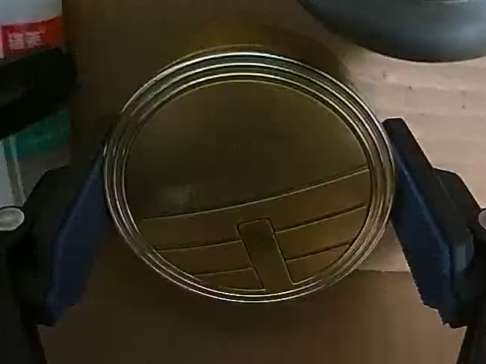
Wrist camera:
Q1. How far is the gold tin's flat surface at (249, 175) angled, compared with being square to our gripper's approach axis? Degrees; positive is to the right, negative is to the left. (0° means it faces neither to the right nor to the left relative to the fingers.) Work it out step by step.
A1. Normal (right, down, forward): x=-0.07, y=0.46, z=-0.89
Fingers: x=0.01, y=-0.60, z=0.80
Result: -3

